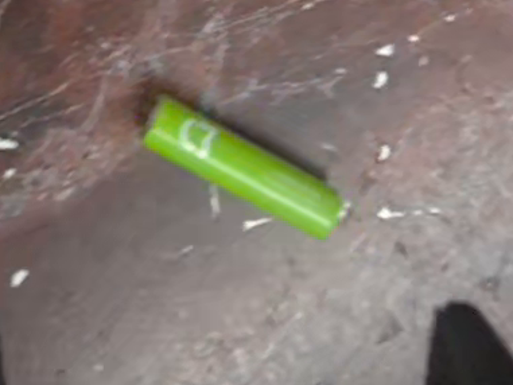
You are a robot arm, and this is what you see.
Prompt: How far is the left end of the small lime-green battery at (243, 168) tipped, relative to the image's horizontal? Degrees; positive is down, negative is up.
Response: -28

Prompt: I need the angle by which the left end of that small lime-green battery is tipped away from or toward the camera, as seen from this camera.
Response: 16 deg toward

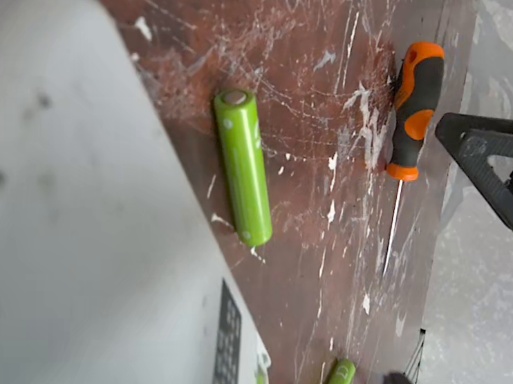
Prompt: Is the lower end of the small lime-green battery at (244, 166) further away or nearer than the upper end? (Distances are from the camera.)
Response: Further away

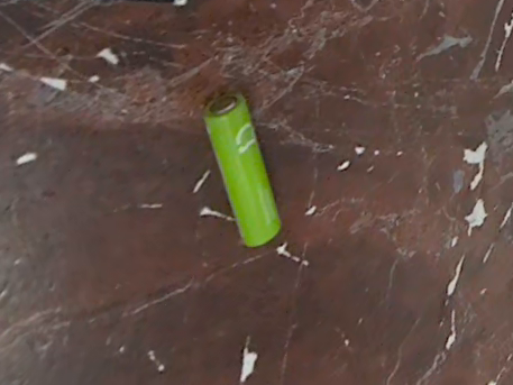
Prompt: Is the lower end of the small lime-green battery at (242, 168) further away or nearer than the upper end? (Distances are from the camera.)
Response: Further away

